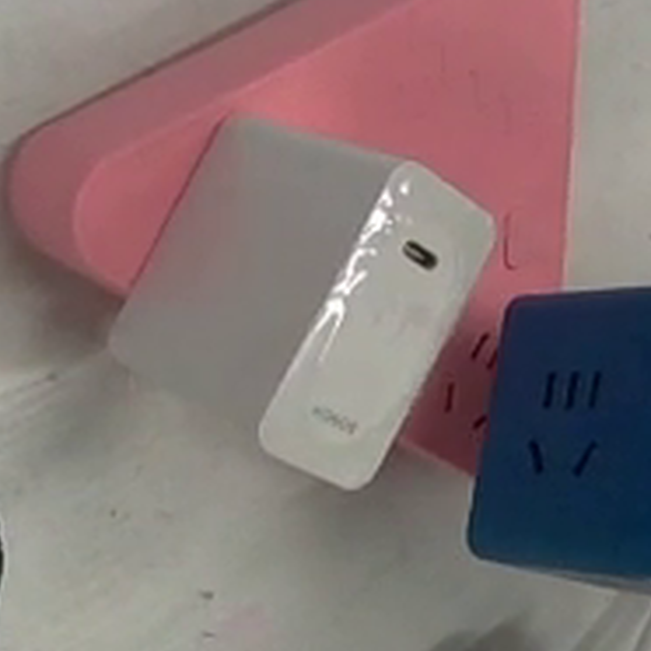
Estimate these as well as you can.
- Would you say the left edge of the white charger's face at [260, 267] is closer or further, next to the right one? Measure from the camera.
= further
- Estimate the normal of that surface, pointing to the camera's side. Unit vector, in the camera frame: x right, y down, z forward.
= (-0.69, -0.38, -0.62)
